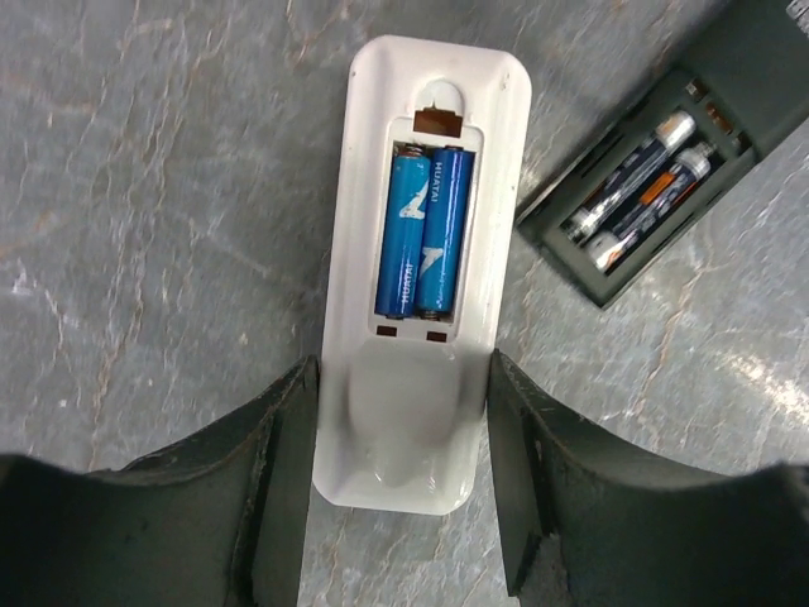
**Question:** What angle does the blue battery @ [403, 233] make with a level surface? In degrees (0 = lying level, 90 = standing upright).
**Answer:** 4 degrees.

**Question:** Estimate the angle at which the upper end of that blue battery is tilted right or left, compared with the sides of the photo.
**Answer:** 6 degrees right.

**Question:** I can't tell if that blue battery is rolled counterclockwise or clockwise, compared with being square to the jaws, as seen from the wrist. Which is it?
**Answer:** Clockwise.

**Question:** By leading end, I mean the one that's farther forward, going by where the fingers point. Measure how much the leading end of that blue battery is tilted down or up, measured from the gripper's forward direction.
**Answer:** 48 degrees up.

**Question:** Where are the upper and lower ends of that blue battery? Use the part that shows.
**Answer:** [412, 145] and [393, 317]

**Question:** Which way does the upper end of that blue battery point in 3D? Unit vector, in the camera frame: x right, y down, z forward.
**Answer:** (0.11, -0.99, -0.13)

